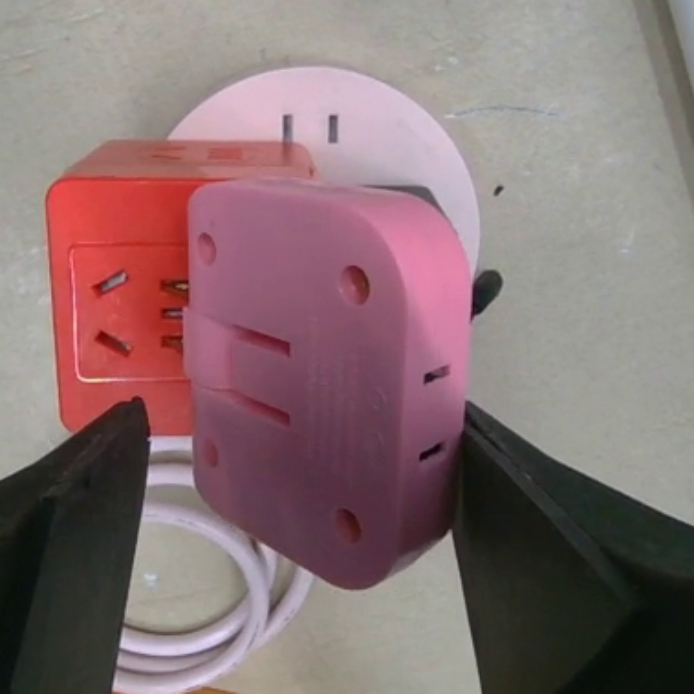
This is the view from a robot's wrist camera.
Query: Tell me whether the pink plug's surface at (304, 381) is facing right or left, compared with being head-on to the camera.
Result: Left.
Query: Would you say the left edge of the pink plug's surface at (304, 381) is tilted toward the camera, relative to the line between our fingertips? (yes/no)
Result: No.
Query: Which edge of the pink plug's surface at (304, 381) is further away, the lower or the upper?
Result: Lower.
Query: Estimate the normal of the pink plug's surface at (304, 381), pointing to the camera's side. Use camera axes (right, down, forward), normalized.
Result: [-0.67, 0.19, -0.72]
